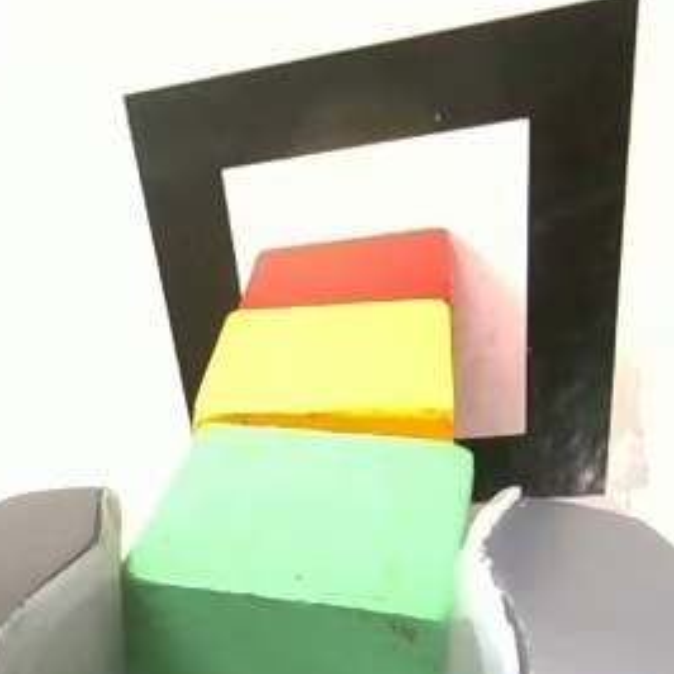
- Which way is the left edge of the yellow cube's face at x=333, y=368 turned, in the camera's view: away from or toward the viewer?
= Away
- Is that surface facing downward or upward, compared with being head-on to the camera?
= Up
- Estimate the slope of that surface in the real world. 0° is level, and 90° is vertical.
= 88 deg
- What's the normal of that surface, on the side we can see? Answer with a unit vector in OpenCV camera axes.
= [-0.08, -0.90, -0.44]
